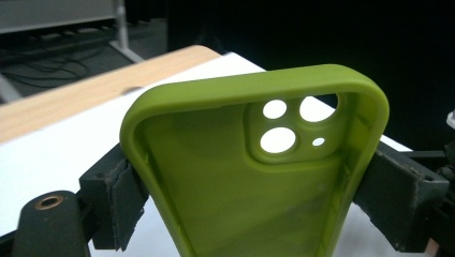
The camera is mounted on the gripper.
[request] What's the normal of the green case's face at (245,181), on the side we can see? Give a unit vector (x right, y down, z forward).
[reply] (0.05, 0.54, -0.84)
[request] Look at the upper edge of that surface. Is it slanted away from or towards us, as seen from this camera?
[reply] towards
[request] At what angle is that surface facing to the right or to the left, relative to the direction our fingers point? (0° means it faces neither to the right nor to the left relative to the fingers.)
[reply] 3° right
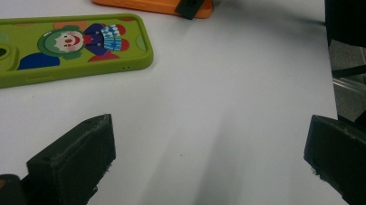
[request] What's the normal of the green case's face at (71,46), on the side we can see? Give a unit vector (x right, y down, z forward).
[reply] (0.11, -0.58, -0.80)
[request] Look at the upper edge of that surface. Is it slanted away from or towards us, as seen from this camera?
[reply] away
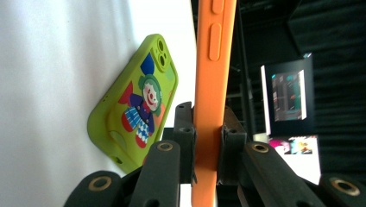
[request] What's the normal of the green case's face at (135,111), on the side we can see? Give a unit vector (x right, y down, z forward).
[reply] (0.93, -0.09, -0.34)
